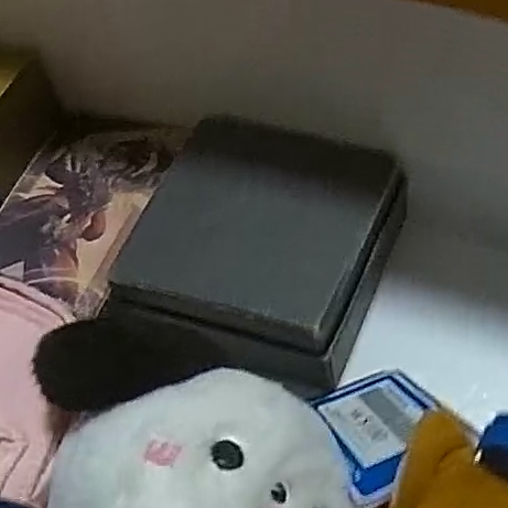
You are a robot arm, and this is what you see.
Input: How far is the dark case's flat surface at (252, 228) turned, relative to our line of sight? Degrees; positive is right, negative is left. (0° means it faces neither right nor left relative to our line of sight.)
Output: -11
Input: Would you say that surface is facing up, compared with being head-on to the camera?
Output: Yes.
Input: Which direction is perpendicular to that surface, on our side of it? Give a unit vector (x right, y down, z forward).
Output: x=-0.15, y=-0.58, z=-0.80
